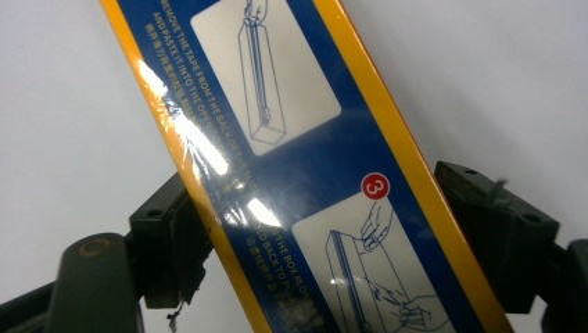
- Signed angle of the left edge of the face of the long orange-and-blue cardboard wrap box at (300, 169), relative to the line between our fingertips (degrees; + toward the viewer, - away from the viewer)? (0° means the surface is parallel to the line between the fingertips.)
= -7
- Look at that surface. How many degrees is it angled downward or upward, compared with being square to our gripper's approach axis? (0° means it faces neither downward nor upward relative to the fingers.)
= 16 degrees up
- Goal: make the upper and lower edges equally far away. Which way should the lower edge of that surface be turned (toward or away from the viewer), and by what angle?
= turn it 3 degrees toward the viewer
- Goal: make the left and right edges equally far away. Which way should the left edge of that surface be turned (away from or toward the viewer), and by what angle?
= turn it 5 degrees toward the viewer
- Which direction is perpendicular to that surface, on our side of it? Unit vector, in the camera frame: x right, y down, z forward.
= (-0.11, 0.04, -0.99)
